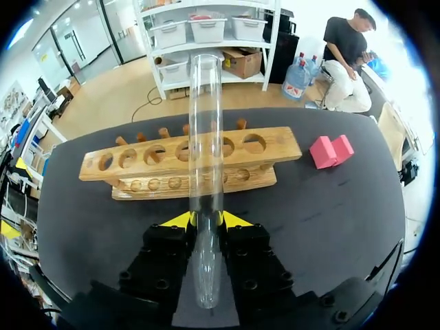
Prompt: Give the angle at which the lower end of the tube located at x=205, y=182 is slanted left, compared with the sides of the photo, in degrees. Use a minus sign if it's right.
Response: -1

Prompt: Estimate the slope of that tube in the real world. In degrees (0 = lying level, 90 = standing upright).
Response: 20°

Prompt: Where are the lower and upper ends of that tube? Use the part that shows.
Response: x=209, y=308 and x=205, y=54

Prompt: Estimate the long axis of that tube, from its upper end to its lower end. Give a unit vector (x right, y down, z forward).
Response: [0.02, 1.00, -0.09]

